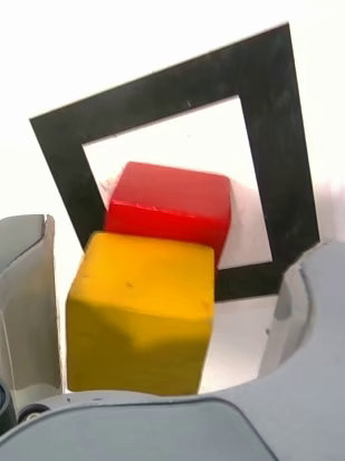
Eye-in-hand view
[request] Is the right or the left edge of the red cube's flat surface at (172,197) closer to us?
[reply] left
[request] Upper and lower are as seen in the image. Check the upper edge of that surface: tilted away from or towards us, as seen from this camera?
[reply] away
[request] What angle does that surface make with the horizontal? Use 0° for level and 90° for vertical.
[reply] 90°
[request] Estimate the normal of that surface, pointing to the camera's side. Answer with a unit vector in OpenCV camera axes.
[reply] [0.18, -0.86, -0.48]
